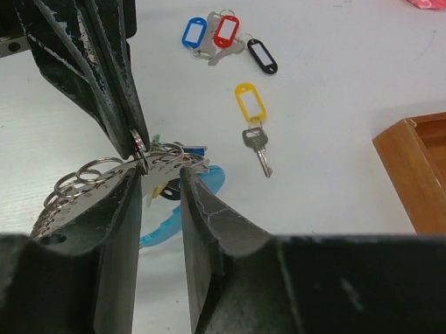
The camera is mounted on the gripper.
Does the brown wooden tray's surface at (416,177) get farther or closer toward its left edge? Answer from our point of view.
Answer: farther
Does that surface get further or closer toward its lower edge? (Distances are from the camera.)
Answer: further
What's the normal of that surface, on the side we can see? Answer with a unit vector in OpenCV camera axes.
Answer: x=-0.95, y=0.17, z=-0.25
